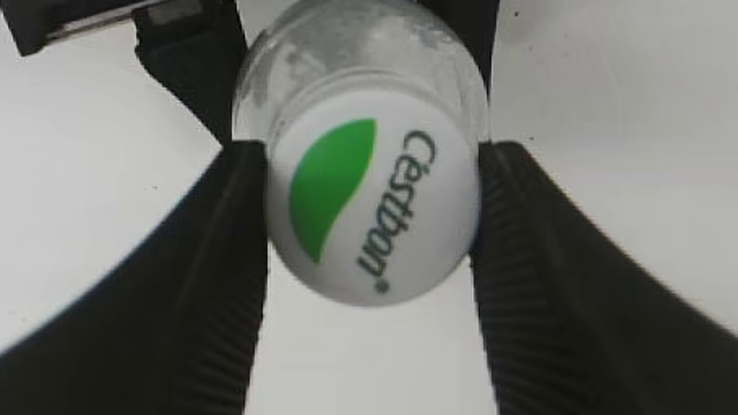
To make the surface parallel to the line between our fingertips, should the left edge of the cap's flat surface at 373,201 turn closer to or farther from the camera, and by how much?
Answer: 0 degrees
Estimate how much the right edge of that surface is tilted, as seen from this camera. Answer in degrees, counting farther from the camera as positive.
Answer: 1
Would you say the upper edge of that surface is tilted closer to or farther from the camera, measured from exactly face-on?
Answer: closer
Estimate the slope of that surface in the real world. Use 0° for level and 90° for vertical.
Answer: 3 degrees
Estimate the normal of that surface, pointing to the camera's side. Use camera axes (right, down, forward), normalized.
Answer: x=0.02, y=0.27, z=-0.96
